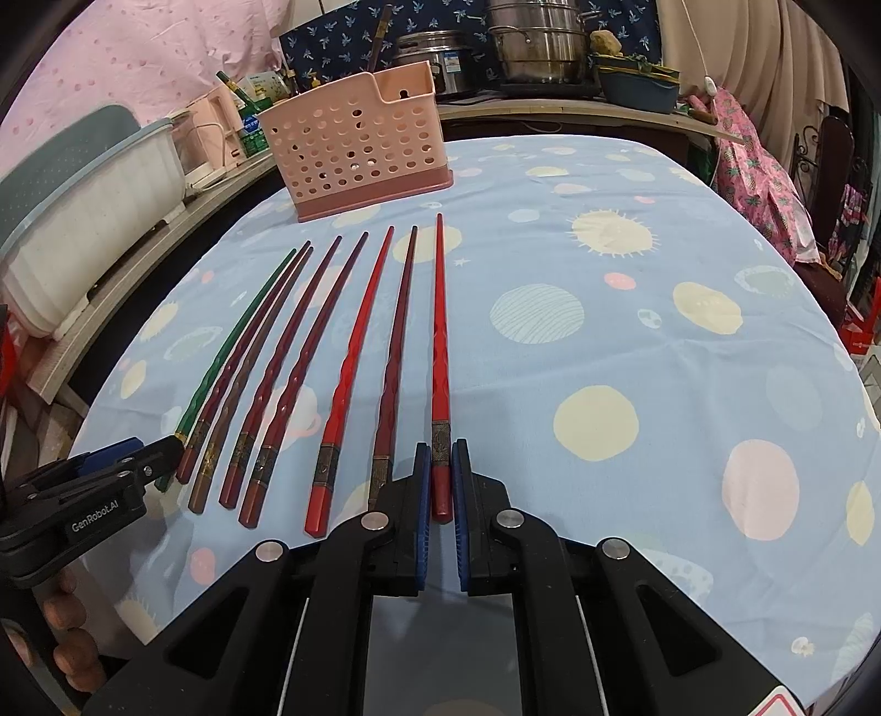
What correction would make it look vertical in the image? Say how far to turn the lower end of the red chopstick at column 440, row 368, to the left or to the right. 0°
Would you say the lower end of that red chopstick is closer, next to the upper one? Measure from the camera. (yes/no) yes
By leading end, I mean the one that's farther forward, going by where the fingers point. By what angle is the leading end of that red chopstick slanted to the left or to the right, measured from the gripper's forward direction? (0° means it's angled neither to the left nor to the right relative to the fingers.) to the left by 1°
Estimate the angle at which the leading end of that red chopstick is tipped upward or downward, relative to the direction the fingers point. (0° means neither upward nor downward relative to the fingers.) upward by 35°
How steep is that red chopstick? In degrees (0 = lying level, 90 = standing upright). 0°
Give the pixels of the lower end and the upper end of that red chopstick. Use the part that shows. column 441, row 522 and column 439, row 213
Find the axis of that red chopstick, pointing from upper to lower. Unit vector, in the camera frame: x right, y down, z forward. x=0.00, y=0.74, z=-0.68
